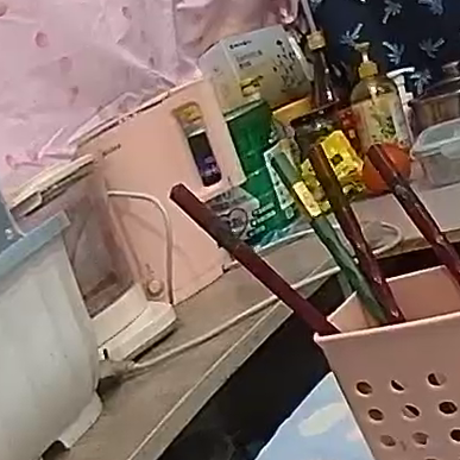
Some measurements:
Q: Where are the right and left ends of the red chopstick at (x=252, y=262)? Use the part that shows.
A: (x=334, y=336) and (x=172, y=188)
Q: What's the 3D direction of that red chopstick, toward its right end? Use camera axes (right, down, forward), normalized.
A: (0.74, 0.66, 0.13)
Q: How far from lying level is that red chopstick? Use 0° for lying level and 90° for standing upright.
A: 66 degrees.
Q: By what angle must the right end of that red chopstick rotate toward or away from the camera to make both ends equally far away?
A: Turn it 11 degrees toward the camera.
